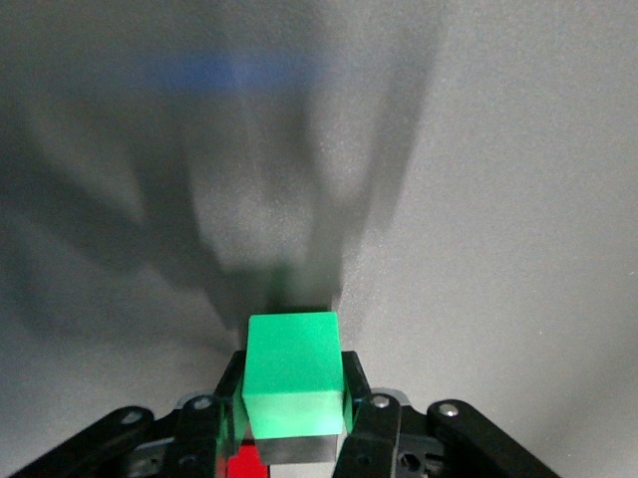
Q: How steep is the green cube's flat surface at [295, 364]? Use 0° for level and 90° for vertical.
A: 86°
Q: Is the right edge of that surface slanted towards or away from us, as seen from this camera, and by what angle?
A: 4° towards us
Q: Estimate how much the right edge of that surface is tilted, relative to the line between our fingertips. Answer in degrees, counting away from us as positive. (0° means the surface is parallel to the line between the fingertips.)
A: 0
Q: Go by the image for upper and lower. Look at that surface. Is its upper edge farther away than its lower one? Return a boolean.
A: true
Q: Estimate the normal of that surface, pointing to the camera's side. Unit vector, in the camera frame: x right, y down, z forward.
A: (-0.02, -0.76, -0.65)
